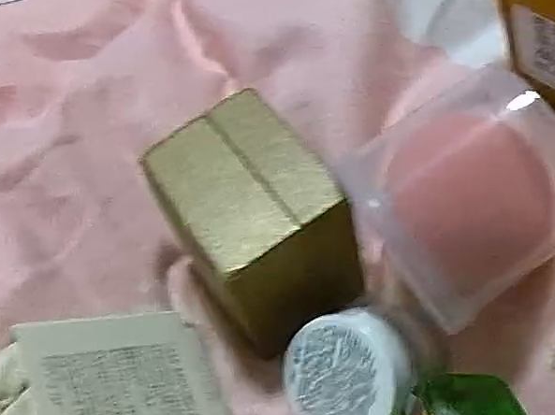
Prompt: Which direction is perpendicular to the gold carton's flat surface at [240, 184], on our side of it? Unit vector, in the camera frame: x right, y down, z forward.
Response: [-0.19, -0.56, -0.81]

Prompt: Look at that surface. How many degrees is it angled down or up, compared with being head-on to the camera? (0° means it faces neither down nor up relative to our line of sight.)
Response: 37 deg up.

